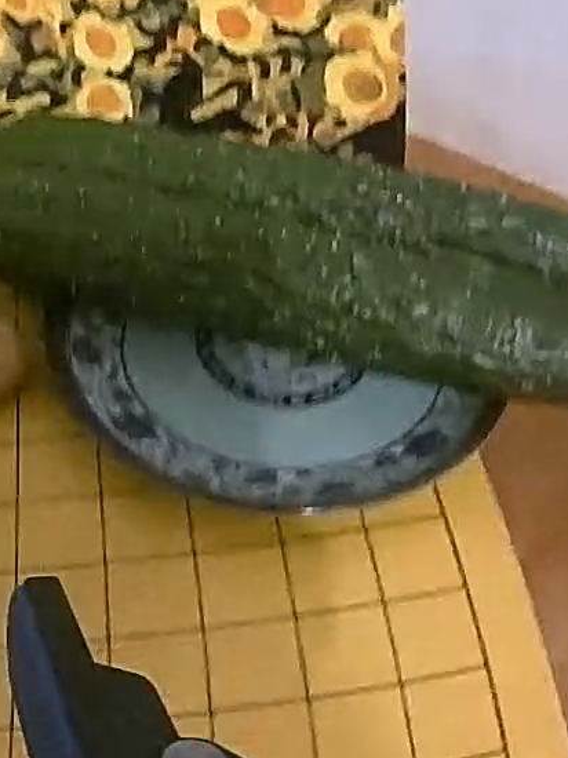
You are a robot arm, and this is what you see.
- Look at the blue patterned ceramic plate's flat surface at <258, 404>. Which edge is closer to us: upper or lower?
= the lower edge
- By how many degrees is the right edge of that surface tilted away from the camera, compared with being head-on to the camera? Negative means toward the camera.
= 3
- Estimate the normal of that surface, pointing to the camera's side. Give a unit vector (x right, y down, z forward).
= [0.06, -0.70, -0.71]
